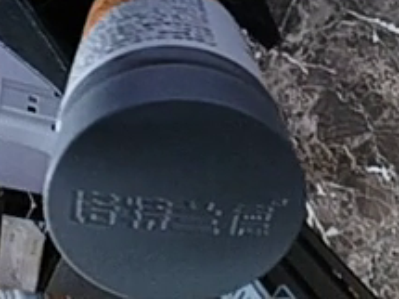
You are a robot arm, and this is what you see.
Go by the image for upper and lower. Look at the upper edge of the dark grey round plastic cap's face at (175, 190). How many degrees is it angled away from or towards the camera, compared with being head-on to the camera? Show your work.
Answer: Normal (right, down, forward): [0.08, 0.47, -0.88]
Result: Towards by 32 degrees
